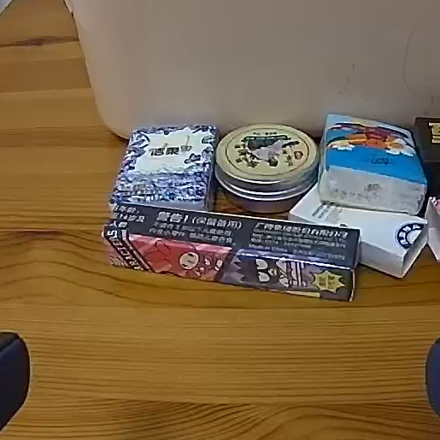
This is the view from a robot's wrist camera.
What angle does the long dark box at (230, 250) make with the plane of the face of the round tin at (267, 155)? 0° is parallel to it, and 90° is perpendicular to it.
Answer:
1 degree.
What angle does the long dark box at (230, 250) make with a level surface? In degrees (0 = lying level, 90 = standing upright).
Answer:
1 degree.
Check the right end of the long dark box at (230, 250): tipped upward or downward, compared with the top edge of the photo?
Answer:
Downward.
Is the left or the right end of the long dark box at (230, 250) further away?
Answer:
The left end.
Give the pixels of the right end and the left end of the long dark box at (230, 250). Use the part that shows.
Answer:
(357, 268) and (103, 230)
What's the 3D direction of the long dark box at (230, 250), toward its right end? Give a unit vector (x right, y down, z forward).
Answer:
x=0.96, y=0.13, z=-0.24
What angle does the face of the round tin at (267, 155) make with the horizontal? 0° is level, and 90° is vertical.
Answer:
1 degree.
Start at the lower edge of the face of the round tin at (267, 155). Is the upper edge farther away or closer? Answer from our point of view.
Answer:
Farther away.
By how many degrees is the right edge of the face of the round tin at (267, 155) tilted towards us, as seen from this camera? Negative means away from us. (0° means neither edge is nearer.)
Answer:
0
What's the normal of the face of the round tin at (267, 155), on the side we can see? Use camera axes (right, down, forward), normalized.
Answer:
x=-0.05, y=-0.74, z=-0.67
